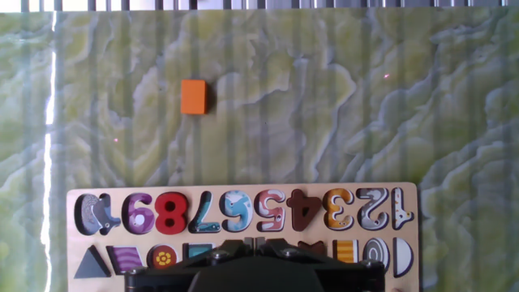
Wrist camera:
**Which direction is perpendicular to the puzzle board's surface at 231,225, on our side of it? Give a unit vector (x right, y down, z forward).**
[-0.02, 0.00, -1.00]

